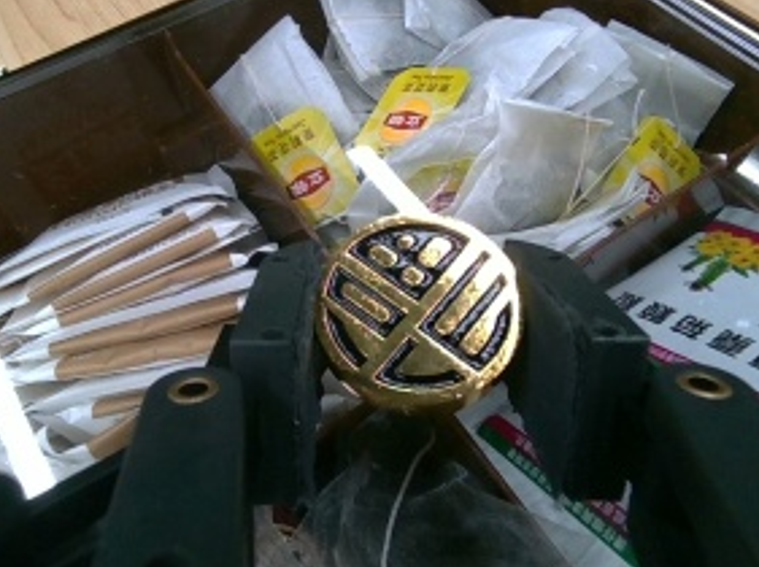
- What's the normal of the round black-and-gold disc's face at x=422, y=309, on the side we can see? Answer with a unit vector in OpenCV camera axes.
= x=-0.02, y=-0.42, z=-0.91
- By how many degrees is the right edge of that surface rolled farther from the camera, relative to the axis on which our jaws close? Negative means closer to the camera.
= -3
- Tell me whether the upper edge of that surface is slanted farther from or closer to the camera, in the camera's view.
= farther
